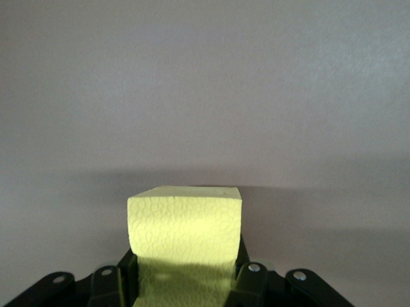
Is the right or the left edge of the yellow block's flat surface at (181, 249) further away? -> The left edge.
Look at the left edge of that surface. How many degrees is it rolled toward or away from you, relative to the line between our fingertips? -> 5° away from me.
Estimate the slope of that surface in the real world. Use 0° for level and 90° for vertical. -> 9°.
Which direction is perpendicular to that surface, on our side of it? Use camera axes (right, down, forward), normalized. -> (-0.09, 0.00, -1.00)
